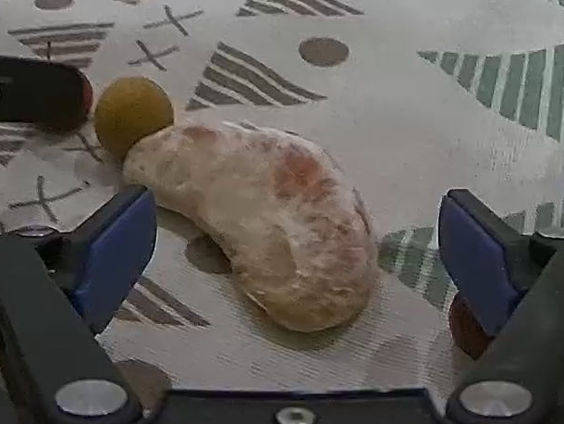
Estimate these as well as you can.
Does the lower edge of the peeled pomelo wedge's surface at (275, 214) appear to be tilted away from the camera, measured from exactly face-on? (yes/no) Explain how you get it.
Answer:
Normal (right, down, forward): [-0.26, -0.47, -0.85]
Result: No
